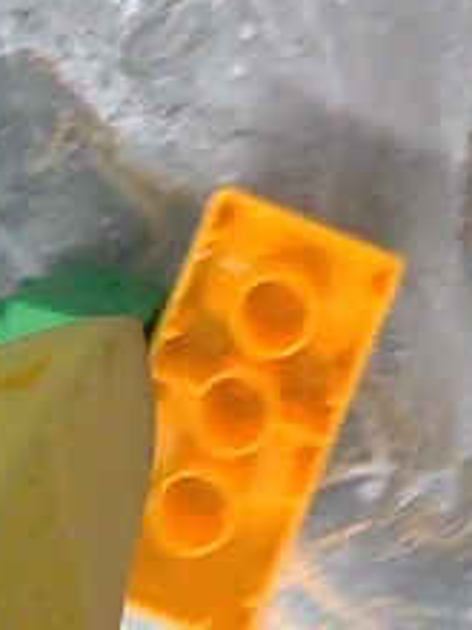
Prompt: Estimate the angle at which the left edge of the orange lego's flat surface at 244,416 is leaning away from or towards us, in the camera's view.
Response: 8 deg away

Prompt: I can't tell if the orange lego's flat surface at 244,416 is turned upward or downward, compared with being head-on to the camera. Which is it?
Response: Down

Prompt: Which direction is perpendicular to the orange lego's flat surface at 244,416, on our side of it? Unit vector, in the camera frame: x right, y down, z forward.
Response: [-0.14, 0.16, -0.98]

